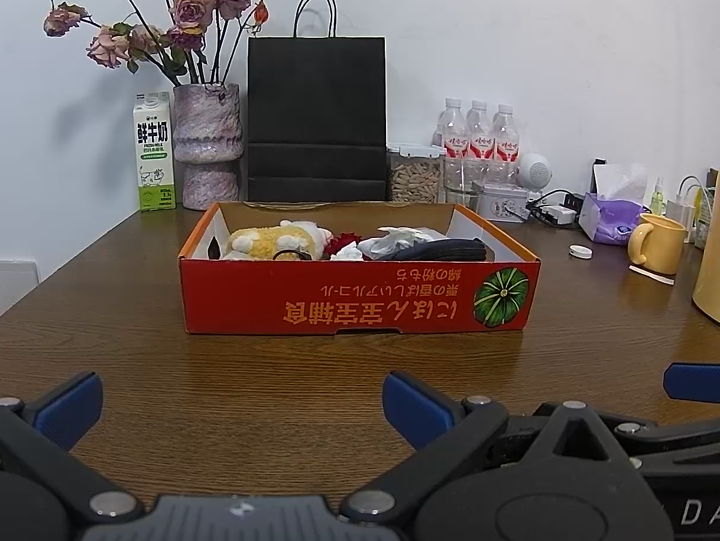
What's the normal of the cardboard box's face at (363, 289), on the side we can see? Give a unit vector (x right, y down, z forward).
(0.16, 0.41, -0.90)
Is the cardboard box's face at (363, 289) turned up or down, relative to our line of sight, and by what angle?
27° down.
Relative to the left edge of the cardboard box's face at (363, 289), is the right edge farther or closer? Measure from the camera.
Farther.
